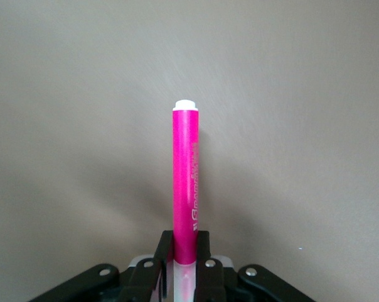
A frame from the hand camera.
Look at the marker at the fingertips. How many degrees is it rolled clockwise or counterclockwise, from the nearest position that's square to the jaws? 2° CW
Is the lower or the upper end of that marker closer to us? Upper
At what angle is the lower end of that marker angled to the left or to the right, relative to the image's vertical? 1° left
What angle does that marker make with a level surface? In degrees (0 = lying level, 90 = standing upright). 5°
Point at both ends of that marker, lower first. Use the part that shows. (x=184, y=301) and (x=187, y=100)
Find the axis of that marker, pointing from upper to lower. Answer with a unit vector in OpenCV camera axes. x=-0.02, y=0.99, z=0.10
